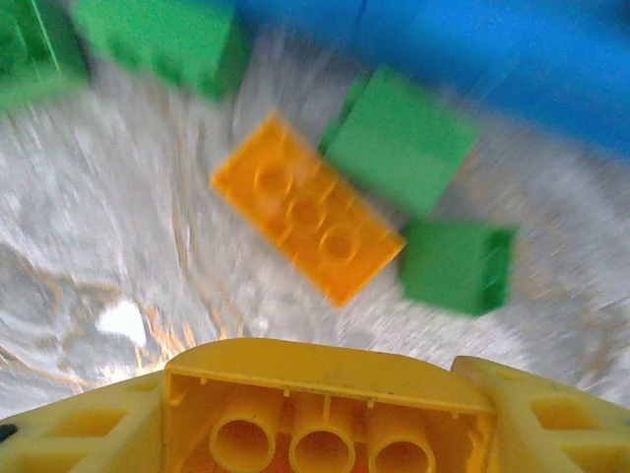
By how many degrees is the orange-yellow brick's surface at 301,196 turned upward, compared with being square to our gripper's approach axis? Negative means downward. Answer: 18
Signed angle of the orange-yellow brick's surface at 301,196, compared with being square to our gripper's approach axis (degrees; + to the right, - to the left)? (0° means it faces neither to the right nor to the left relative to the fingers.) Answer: 1
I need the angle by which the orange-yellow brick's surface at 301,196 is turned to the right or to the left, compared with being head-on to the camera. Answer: 2° left
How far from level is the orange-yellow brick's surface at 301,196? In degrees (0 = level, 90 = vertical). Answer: 2°
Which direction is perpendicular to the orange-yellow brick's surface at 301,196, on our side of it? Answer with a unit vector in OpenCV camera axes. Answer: (0.01, 0.12, -0.99)
